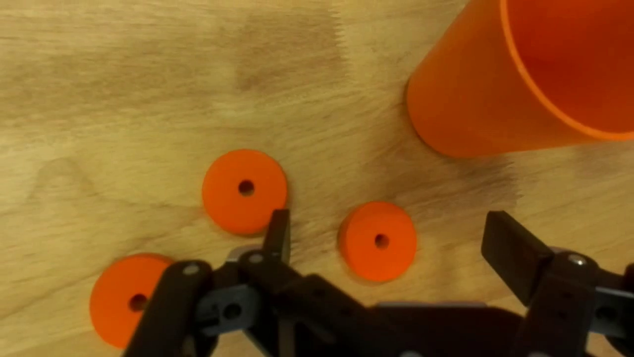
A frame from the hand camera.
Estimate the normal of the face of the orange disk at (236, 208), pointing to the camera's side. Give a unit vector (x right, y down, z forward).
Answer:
x=0.22, y=-0.14, z=-0.97
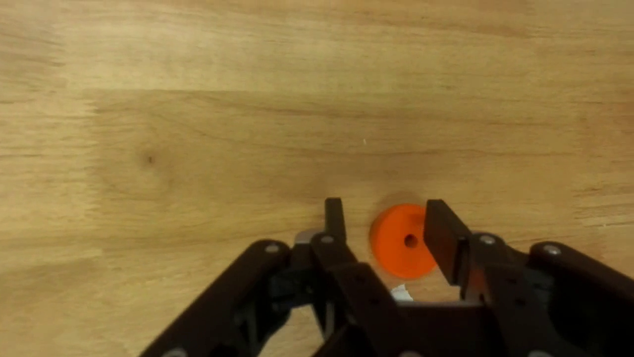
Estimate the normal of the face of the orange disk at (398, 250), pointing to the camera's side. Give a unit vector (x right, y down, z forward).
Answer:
x=0.19, y=0.01, z=-0.98
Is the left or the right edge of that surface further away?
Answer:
Right.
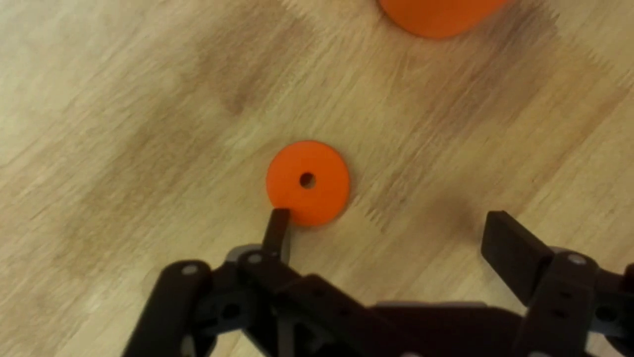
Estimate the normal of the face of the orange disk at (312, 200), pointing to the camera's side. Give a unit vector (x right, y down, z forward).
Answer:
x=0.01, y=-0.05, z=-1.00
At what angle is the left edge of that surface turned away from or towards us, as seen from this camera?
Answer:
0°.
